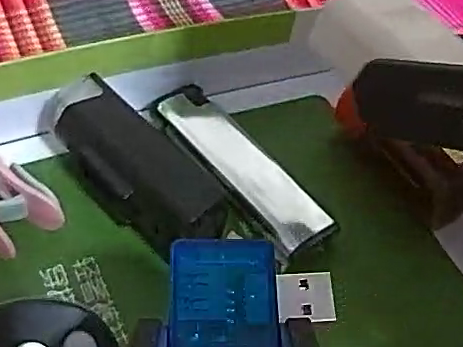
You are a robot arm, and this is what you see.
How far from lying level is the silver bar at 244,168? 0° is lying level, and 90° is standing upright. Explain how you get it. Ends: right 320,245; left 167,92
Axis, left to right (right, down, forward): [0.63, 0.65, -0.43]
Up: [0.15, -0.67, -0.73]
Result: 1°
